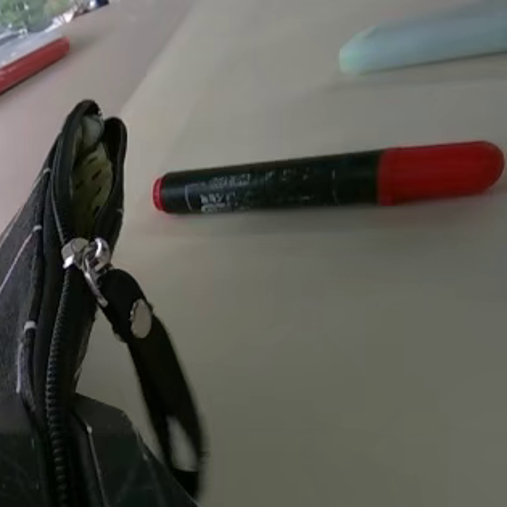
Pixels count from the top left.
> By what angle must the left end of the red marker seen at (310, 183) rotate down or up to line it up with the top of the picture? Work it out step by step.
Ends: left (152, 196); right (505, 166)
Result: Turn it up by 5 degrees.
